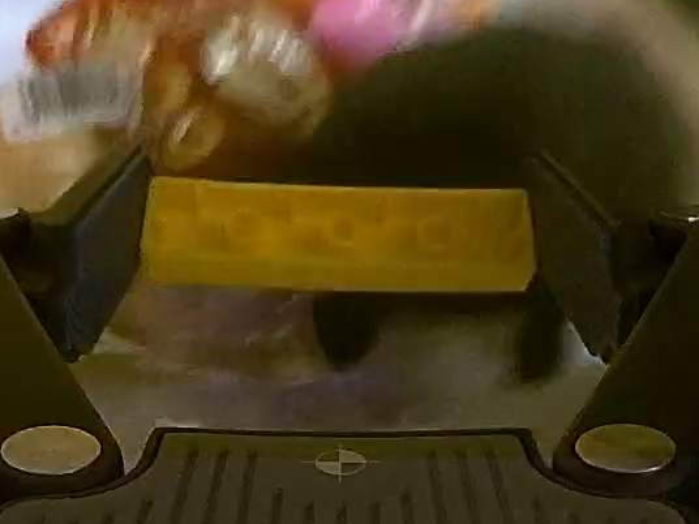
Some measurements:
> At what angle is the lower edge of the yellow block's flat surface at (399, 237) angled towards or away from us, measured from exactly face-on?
Towards by 23 deg.
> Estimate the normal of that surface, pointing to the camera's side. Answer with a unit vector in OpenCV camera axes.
(-0.02, -0.37, -0.93)
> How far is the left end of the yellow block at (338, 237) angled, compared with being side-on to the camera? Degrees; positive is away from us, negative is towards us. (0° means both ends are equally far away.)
-1
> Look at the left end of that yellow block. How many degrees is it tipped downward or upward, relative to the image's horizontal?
0 deg.
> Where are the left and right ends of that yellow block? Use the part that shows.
(142, 232) and (534, 235)
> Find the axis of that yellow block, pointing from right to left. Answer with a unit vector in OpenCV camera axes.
(-1.00, -0.01, -0.02)
